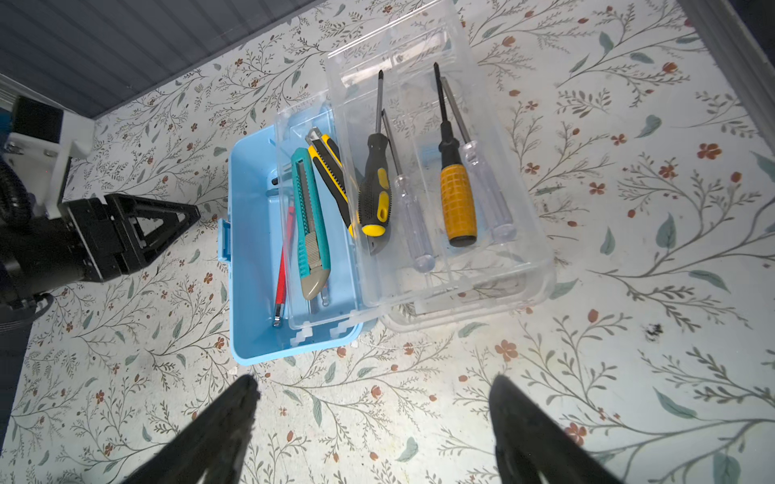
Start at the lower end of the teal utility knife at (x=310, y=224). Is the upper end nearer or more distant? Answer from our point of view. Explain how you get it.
Ends: upper (x=301, y=148); lower (x=318, y=298)
Axis, lower to upper (right, down, forward): x=-0.22, y=-0.91, z=0.36
Result: more distant
